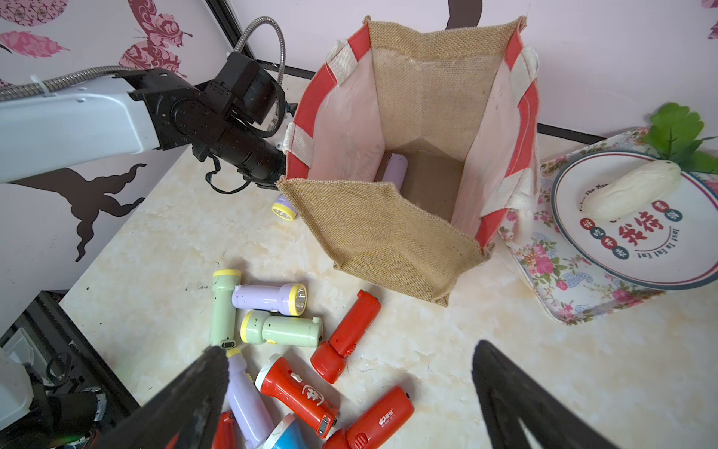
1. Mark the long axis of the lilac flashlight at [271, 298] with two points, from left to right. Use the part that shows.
[232, 295] and [307, 301]
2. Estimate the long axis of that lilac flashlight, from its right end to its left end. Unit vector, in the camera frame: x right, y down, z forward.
x=-0.96, y=0.01, z=0.27
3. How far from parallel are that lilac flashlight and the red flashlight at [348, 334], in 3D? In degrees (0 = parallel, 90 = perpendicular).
59 degrees.
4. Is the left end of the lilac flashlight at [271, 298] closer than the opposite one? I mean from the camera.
No.
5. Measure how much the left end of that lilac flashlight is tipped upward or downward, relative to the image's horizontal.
Upward by 5 degrees.
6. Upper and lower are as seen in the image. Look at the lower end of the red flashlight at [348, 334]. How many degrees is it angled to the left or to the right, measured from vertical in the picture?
To the left by 34 degrees.
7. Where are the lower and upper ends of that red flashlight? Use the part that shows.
[320, 375] and [373, 297]
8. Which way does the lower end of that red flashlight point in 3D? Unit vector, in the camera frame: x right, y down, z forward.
x=-0.61, y=0.73, z=-0.32
